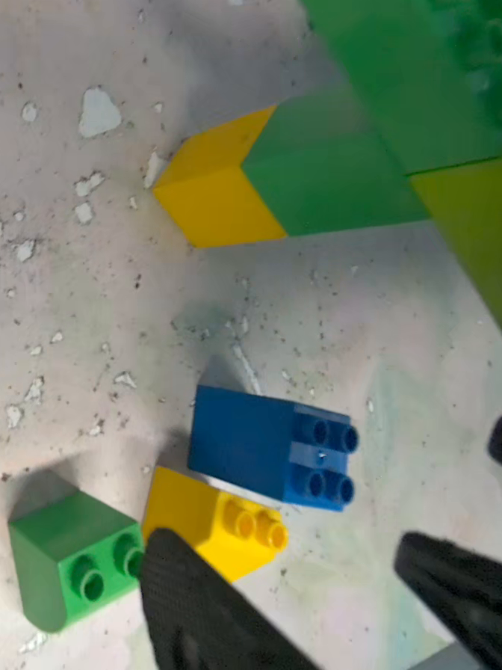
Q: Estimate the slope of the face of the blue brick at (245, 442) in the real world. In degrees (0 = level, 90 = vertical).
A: 88 deg
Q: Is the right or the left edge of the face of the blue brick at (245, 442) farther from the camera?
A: Left
